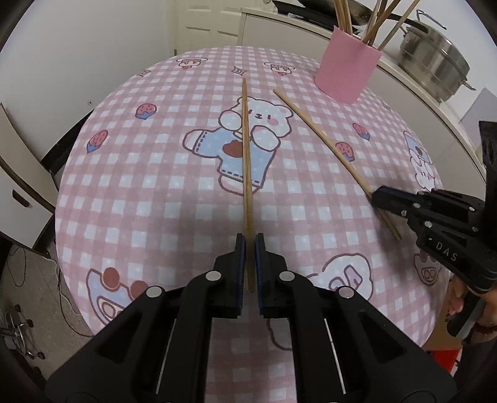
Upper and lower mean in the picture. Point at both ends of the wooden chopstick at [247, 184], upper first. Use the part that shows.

[243, 77] and [251, 291]

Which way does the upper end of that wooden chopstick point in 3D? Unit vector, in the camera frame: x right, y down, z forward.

[-0.03, -0.90, 0.43]

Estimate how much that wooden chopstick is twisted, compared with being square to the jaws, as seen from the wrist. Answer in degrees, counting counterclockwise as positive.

3

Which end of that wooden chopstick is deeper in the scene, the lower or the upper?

Upper

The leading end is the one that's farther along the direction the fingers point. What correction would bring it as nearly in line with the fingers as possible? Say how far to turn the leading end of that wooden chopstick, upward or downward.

Turn it down by 46°

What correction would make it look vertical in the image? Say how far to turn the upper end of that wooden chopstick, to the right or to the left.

Turn it right by 2°

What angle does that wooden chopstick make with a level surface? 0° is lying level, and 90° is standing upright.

1°

